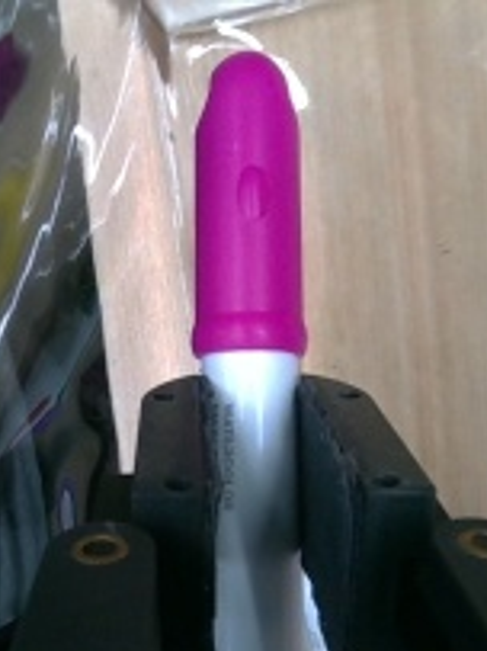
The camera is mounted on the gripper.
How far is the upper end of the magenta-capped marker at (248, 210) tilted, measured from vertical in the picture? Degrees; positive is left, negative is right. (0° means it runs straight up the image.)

1

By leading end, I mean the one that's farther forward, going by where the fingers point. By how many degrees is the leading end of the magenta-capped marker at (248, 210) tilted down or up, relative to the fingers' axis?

68 degrees up

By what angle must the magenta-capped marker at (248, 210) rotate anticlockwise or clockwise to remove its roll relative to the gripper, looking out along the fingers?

Turn it 1 degree clockwise

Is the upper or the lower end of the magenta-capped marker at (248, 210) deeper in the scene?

The upper end

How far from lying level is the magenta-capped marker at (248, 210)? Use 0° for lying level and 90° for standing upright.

10 degrees

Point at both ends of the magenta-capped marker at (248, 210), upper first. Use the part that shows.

(245, 52) and (251, 355)

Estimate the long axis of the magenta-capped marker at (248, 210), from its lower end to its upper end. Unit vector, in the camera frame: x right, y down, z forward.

(-0.02, -0.99, 0.16)

